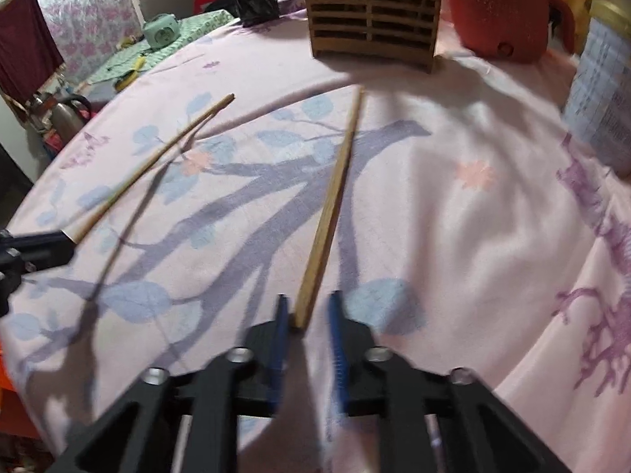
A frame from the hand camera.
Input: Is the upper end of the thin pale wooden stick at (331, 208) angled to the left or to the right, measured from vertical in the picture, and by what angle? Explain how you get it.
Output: Ends: upper (361, 87); lower (298, 329)
Result: to the right by 15 degrees
